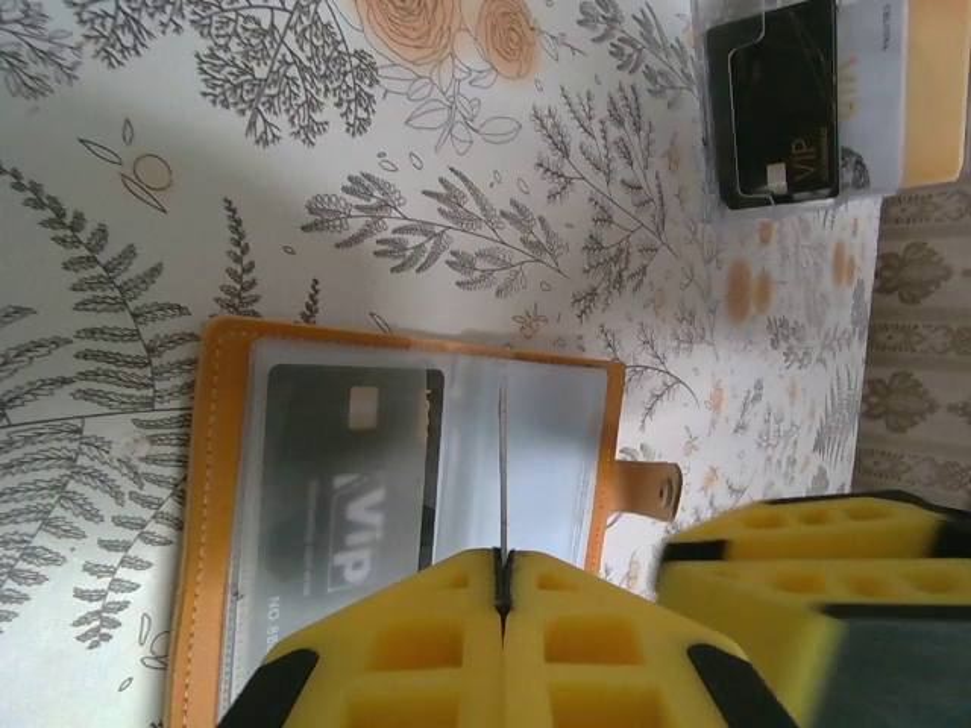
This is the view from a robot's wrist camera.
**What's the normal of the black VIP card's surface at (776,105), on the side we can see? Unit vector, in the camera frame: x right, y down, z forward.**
[-0.41, 0.40, -0.82]

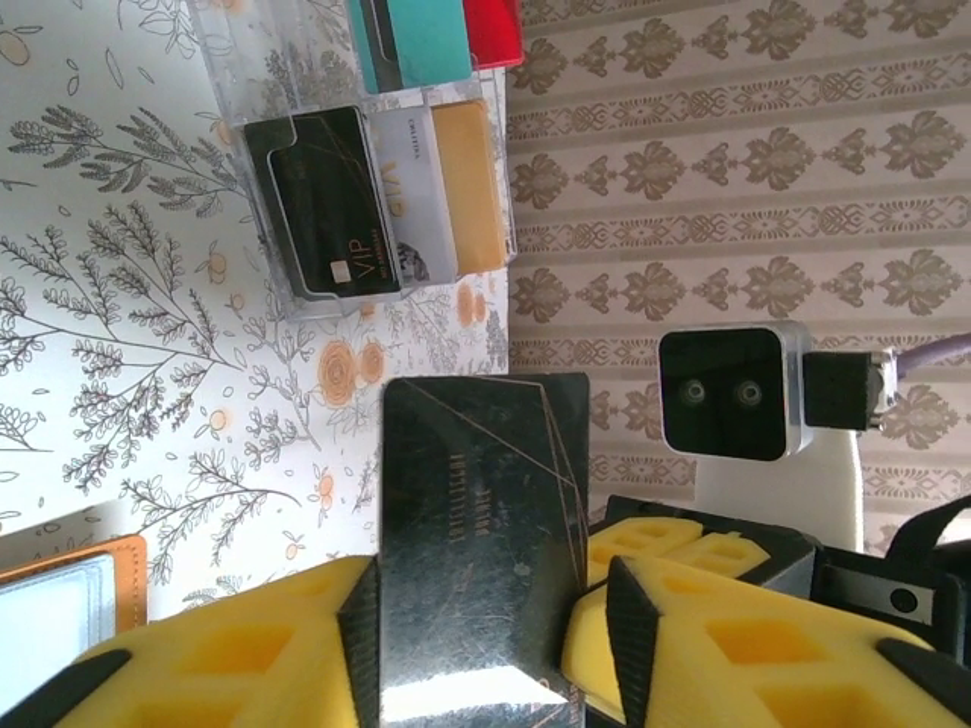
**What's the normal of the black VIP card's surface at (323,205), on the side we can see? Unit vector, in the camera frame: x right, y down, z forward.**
[0.01, 0.44, -0.90]

